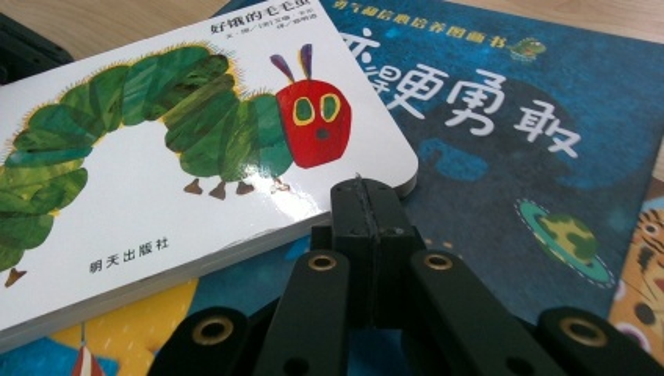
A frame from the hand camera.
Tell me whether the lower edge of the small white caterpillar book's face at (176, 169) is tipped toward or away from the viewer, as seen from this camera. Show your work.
Normal (right, down, forward): [-0.11, -0.50, -0.86]
Result: Toward.

